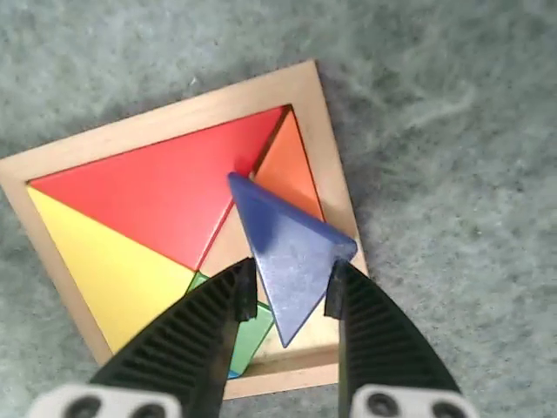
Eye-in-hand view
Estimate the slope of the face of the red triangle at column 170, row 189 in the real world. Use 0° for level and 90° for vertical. 1°.
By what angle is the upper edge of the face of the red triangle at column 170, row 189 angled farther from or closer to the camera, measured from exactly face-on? Closer to the camera by 20°.
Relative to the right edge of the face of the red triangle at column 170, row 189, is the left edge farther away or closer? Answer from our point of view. Farther away.
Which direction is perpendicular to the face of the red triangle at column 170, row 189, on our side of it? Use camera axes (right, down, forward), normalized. (-0.16, 0.36, -0.92)
